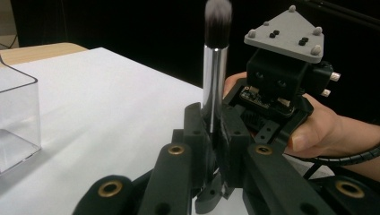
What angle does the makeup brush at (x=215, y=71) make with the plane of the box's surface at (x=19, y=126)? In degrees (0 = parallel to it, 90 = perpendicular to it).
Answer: 17°
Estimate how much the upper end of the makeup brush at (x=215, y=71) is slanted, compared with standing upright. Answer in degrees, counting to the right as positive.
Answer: -16
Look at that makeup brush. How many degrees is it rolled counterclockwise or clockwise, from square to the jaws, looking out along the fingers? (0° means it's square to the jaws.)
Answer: Clockwise by 2°
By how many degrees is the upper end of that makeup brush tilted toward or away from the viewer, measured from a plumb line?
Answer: Toward the viewer by 3°
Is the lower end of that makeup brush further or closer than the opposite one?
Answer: Further
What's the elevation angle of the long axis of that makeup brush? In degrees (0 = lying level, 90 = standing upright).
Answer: 74°
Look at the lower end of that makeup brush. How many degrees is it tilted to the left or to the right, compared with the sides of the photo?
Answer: To the left by 5°
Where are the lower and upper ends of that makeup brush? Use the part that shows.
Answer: (x=209, y=133) and (x=221, y=0)
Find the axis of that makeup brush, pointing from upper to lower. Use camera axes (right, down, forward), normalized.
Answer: (-0.03, 0.87, 0.49)
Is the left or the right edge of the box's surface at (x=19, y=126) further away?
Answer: The right edge
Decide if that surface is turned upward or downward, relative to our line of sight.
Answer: Downward
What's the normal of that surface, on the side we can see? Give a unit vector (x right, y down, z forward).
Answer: (0.90, 0.42, -0.09)
